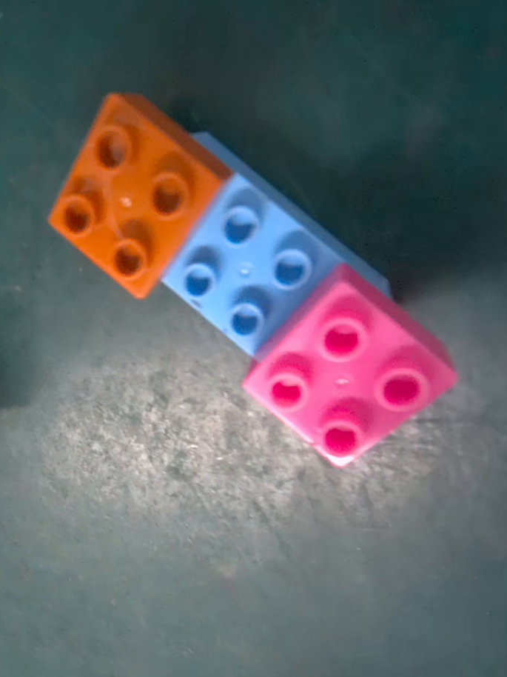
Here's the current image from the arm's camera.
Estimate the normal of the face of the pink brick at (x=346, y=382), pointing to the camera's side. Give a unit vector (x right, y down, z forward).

x=-0.07, y=0.24, z=-0.97

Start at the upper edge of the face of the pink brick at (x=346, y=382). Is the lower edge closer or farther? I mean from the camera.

Farther.

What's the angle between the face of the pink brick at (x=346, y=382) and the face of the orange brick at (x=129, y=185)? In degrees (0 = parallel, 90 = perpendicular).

1 degree.

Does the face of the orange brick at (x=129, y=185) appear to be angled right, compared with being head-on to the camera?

Nope.

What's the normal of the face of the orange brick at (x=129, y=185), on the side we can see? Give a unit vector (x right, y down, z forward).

x=-0.08, y=0.26, z=-0.96

